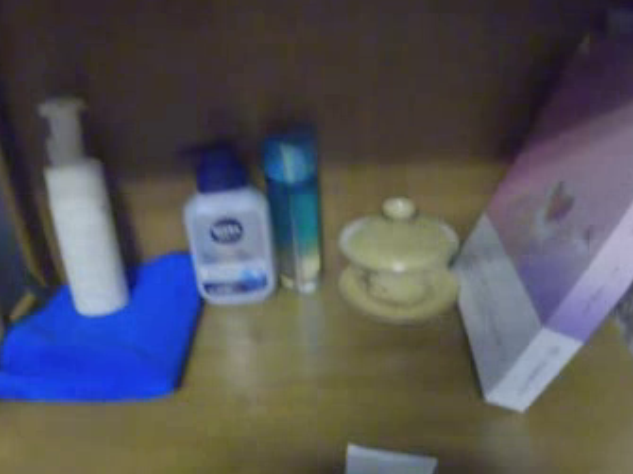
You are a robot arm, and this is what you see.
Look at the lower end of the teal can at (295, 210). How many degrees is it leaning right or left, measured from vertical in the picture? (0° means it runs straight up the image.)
Right by 7°.
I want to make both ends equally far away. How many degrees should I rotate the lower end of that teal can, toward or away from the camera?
Turn it toward the camera by 28°.
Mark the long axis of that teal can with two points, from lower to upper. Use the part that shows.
(304, 294) and (285, 126)
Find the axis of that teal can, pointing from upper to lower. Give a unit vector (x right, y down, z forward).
[0.07, 0.86, 0.50]
